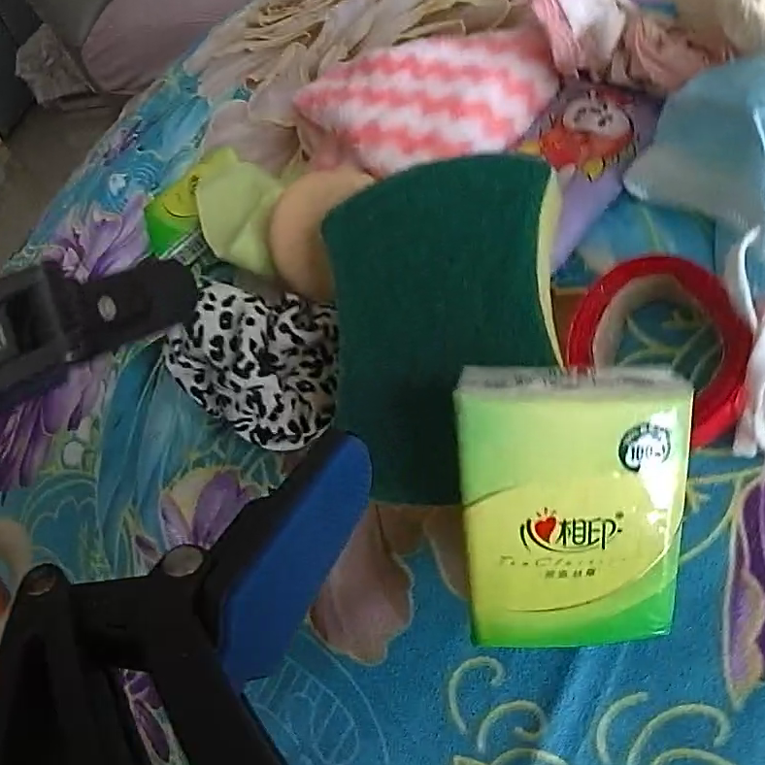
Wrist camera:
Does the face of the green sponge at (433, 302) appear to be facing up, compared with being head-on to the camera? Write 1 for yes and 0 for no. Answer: 1
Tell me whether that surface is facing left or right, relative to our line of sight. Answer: Left.
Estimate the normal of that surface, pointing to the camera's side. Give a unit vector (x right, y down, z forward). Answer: [-0.45, -0.20, -0.87]
